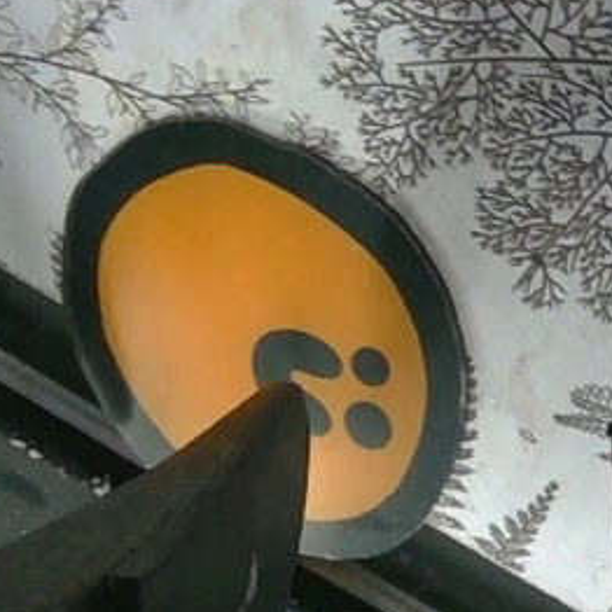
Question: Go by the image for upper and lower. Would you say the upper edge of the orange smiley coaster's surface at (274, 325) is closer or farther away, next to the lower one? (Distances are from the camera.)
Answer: Closer.

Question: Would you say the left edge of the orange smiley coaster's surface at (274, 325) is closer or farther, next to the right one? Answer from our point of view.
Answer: Farther.

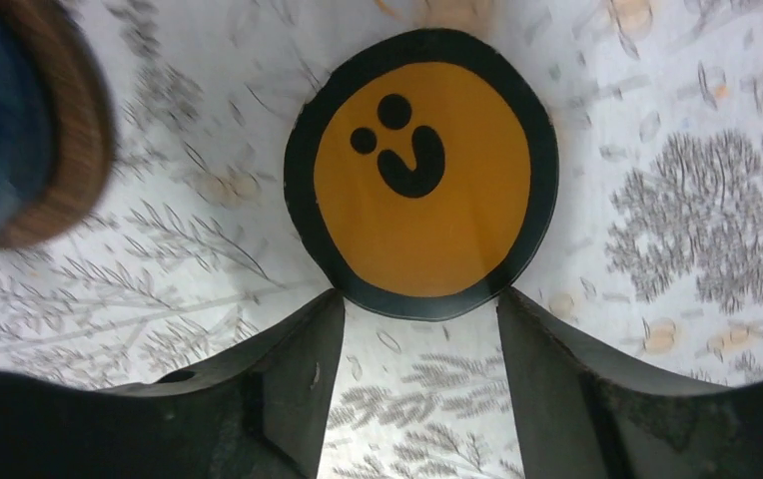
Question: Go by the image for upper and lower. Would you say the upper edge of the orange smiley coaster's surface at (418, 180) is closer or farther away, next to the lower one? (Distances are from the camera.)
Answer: Closer.

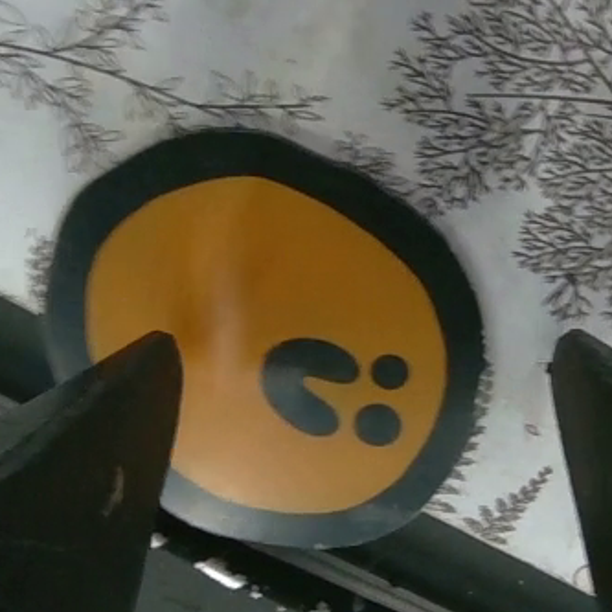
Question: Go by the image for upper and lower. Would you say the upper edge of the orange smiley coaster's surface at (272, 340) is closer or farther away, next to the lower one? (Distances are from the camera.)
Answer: Closer.

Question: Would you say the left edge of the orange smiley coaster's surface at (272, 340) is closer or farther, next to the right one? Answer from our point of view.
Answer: Farther.

